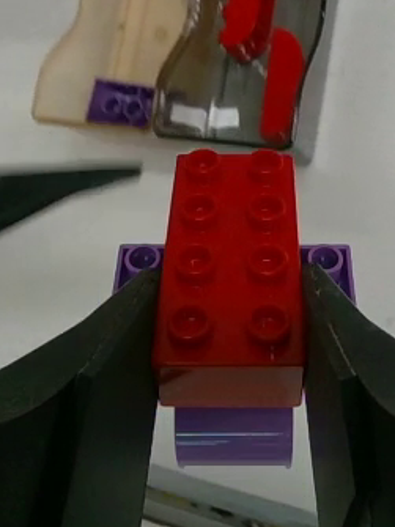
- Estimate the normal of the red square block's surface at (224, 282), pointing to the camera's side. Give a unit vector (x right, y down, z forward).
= [-0.06, -0.59, -0.81]
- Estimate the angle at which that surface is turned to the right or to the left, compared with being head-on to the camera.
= 2 degrees to the left.
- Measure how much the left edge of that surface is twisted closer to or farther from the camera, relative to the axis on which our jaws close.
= 2 degrees closer to the camera.
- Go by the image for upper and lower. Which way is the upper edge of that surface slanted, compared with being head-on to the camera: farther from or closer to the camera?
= Farther from the camera.
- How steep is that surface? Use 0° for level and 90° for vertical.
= 38 degrees.
